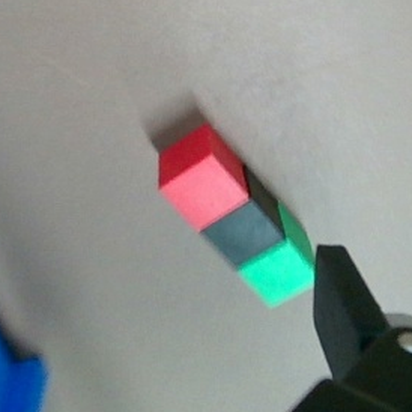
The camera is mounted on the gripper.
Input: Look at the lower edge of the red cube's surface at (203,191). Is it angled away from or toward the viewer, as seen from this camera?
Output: Away.
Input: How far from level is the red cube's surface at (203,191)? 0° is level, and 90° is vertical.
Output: 3°.
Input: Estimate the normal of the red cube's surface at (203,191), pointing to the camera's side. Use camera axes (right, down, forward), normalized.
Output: x=-0.04, y=0.57, z=-0.82
